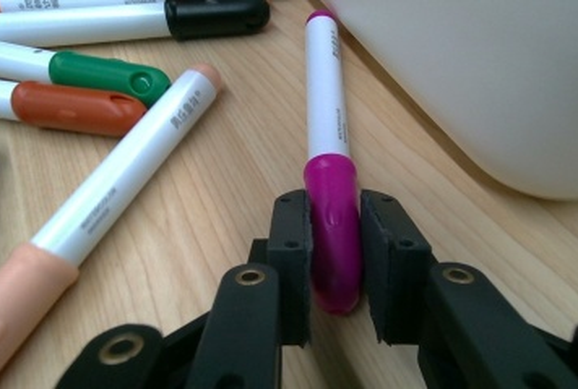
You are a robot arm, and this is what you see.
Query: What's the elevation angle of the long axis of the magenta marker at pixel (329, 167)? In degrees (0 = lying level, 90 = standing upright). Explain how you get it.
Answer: Ends: lower (339, 313); upper (319, 11)
Axis, upper to lower (right, down, forward): [-0.01, 0.85, -0.52]
Up: [-0.03, -0.54, -0.84]
Result: 1°
